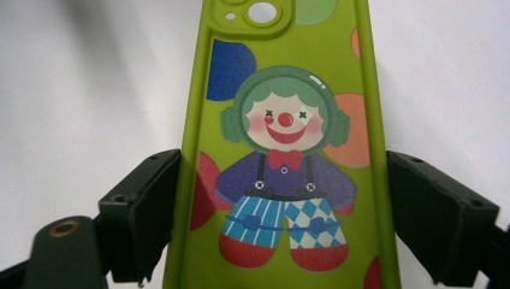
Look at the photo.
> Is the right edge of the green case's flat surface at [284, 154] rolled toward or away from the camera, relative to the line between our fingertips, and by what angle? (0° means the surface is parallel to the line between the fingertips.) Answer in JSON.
{"direction": "toward", "degrees": 2}
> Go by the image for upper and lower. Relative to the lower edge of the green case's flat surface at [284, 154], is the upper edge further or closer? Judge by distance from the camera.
Further
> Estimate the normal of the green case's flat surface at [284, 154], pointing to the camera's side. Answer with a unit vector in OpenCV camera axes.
[-0.02, -0.27, -0.96]
